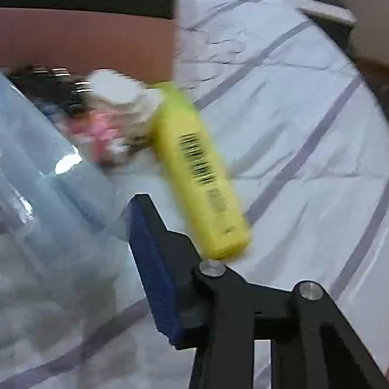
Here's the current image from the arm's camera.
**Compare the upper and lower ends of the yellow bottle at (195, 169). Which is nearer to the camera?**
lower

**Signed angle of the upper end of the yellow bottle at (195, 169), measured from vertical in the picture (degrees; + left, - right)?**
22

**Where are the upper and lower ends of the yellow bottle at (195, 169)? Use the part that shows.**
(159, 84) and (227, 256)

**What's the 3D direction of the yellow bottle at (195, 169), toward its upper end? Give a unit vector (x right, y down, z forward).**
(-0.33, -0.84, 0.42)

